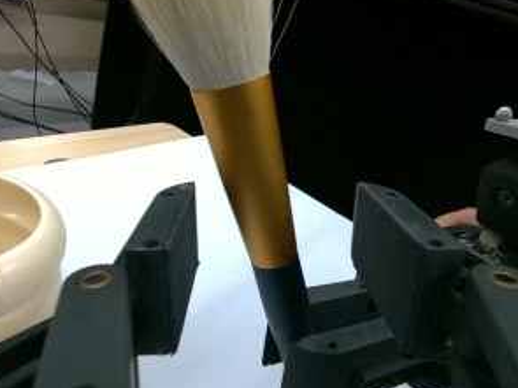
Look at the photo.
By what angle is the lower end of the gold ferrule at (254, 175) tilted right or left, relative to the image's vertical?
right by 13°
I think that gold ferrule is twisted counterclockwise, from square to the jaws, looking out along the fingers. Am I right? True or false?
true
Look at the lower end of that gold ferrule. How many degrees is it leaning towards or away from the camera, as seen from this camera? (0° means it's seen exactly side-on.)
away by 30°
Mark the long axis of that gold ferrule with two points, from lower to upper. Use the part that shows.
(276, 267) and (232, 81)
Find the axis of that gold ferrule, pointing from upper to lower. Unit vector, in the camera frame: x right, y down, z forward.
x=0.20, y=0.84, z=0.51
